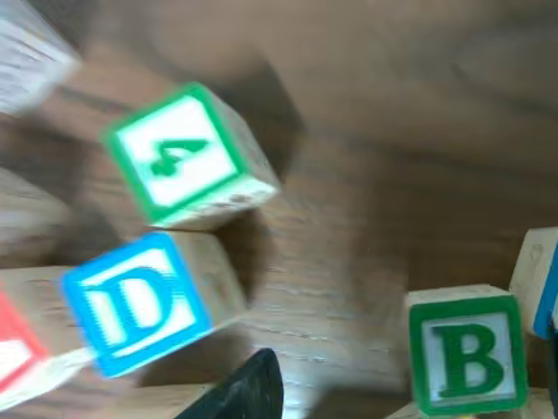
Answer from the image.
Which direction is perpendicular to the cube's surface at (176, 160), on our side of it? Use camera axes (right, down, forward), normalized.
[-0.26, -0.10, -0.96]
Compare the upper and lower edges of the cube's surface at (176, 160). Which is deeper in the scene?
upper
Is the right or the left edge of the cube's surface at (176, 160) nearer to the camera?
right
